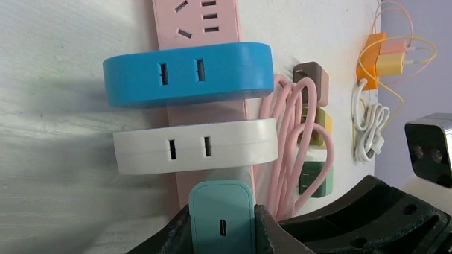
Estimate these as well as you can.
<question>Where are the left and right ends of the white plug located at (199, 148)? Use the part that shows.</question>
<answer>(115, 157) and (277, 140)</answer>
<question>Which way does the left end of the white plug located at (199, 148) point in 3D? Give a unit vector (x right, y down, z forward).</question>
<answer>[-0.99, 0.11, 0.08]</answer>
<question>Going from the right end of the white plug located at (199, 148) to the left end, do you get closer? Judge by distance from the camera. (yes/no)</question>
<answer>No</answer>
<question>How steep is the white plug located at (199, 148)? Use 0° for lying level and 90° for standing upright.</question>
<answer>56°</answer>
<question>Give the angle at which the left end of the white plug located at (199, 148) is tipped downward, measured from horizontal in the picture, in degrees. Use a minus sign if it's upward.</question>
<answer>6</answer>
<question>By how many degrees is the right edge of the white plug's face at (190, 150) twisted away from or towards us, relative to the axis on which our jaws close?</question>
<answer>Towards by 2°</answer>
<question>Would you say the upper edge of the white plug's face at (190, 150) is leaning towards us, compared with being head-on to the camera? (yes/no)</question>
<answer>Yes</answer>
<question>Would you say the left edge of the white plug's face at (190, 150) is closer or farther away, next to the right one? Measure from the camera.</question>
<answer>Farther away</answer>
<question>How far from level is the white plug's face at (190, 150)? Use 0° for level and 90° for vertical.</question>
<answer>57°</answer>
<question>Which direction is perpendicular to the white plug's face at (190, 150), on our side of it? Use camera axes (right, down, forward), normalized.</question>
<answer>[-0.08, 0.10, -0.99]</answer>
